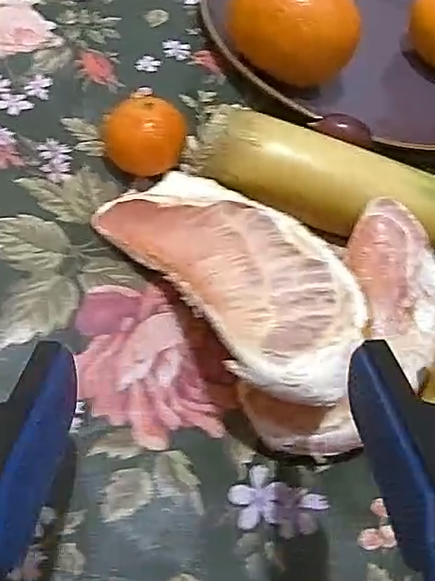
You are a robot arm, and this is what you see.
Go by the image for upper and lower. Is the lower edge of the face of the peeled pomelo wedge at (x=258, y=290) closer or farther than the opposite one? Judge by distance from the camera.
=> closer
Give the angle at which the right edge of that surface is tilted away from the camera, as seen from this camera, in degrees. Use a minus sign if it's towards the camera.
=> -2
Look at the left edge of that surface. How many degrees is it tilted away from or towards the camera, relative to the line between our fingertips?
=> away by 4°
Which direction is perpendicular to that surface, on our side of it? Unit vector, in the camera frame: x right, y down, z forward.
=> [-0.06, -0.76, -0.65]
